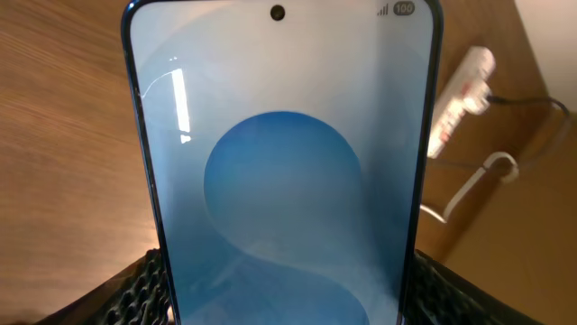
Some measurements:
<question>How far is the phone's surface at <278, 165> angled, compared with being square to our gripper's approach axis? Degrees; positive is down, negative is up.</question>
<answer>-10</answer>
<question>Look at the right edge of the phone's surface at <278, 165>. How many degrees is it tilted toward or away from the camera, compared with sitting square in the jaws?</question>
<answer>1 degree away from the camera</answer>
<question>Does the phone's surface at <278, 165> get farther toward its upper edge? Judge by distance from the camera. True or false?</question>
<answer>false</answer>
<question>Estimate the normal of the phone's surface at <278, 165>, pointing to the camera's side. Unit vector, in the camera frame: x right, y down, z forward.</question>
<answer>[0.02, 0.27, -0.96]</answer>
